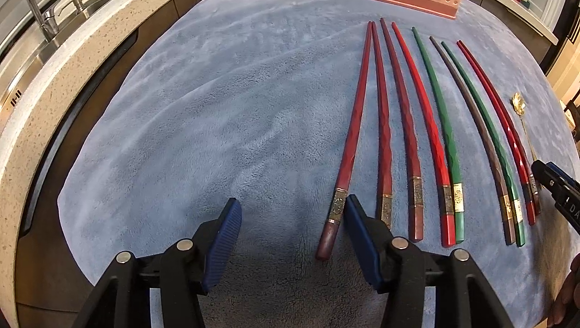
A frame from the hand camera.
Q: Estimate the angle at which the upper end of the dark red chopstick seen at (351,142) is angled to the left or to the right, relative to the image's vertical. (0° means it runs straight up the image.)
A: right by 11 deg
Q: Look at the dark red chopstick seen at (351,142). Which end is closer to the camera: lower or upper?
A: lower
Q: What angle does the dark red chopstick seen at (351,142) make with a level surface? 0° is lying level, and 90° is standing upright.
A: 0 deg
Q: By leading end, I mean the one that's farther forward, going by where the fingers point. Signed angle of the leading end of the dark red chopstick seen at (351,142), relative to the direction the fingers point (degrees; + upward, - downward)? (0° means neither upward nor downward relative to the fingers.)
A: 44
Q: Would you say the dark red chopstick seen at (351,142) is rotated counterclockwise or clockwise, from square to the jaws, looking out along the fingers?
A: CW
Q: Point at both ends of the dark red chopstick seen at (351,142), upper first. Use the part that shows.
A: (369,21) and (321,260)
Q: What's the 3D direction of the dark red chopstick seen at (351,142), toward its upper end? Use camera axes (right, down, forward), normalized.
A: [0.31, -0.86, 0.40]
